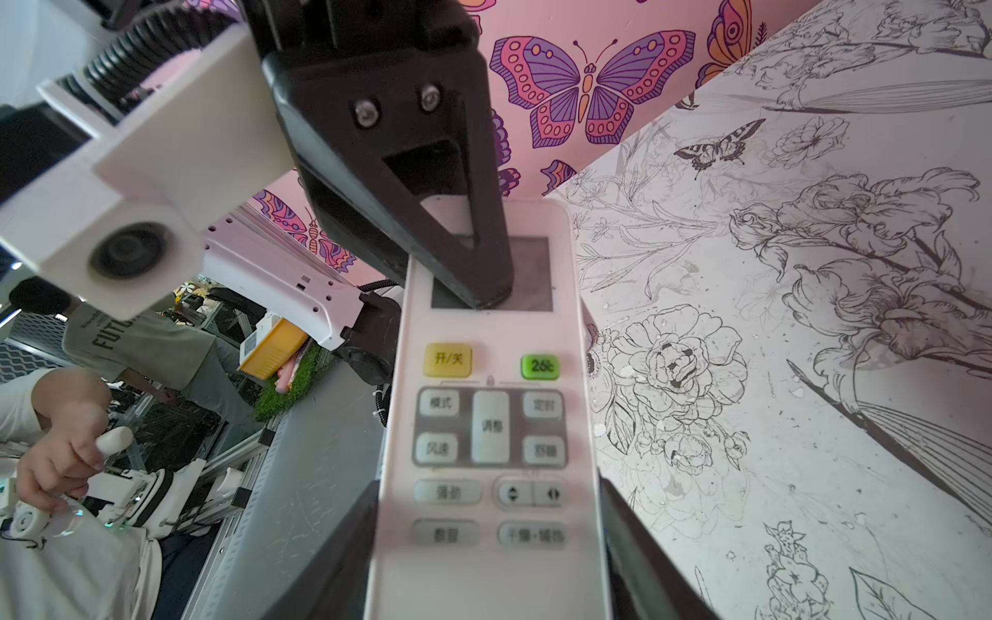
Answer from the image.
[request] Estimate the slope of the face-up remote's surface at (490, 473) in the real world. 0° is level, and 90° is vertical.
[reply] 42°
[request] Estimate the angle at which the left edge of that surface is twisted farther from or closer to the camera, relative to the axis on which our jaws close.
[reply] closer to the camera by 1°
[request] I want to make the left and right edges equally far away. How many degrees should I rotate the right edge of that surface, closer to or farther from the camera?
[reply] turn it closer to the camera by 1°
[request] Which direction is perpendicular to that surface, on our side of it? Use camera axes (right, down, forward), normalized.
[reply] x=0.04, y=-0.43, z=-0.90
